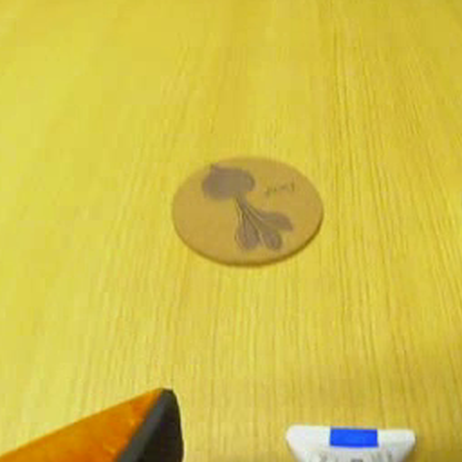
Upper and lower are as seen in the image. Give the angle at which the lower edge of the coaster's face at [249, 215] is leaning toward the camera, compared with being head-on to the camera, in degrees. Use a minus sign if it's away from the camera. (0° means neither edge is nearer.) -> 39
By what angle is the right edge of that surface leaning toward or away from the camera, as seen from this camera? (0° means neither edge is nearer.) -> toward by 3 degrees
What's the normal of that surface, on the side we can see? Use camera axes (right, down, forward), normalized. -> x=-0.07, y=-0.61, z=-0.79
